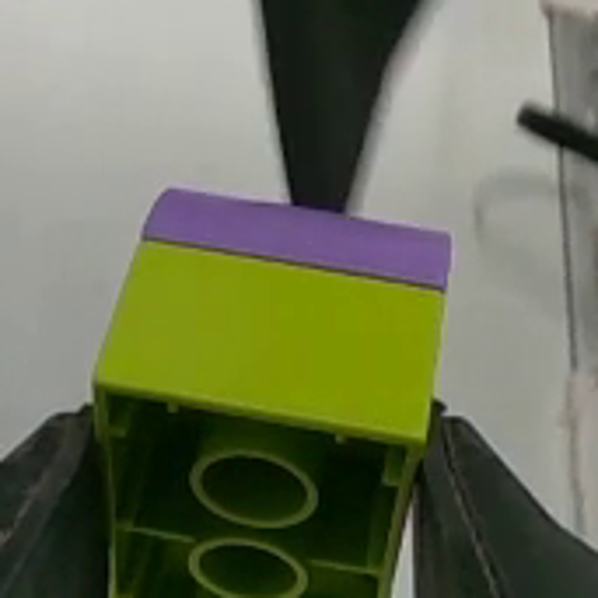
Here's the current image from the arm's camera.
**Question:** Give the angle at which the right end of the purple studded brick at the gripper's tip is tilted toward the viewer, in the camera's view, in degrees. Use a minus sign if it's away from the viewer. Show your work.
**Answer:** Ends: right (450, 262); left (147, 211)
Axis, left to right (right, down, forward): [0.98, 0.17, -0.10]
Result: 6

